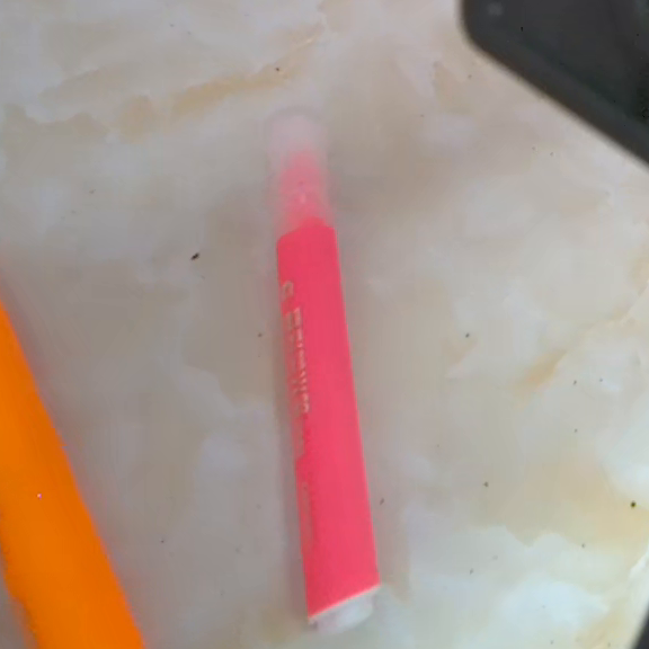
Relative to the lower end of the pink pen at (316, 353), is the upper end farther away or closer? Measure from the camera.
Farther away
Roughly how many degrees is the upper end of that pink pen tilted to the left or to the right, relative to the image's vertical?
6° left
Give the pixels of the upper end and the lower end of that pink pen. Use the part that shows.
(291, 111) and (344, 629)
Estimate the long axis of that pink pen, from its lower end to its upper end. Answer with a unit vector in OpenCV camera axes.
(-0.18, -0.93, 0.32)
